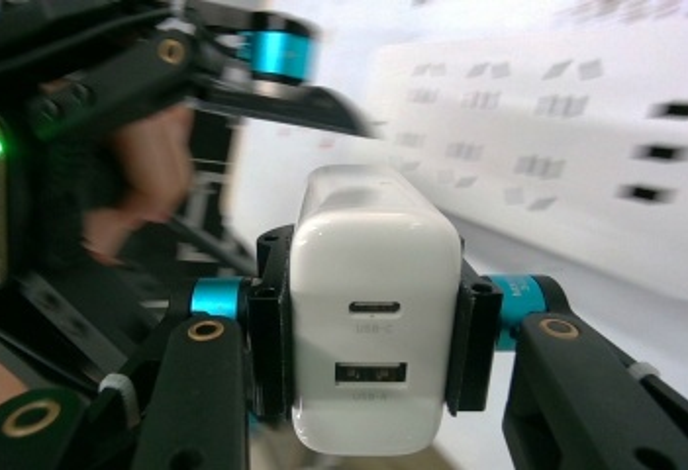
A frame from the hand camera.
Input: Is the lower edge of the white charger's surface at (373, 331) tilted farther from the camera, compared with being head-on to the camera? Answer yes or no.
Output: Yes
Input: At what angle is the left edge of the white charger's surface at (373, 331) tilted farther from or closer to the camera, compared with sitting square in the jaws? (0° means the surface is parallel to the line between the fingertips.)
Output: Farther by 2°
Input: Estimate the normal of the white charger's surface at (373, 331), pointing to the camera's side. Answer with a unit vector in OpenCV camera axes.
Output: [0.04, 0.28, -0.96]
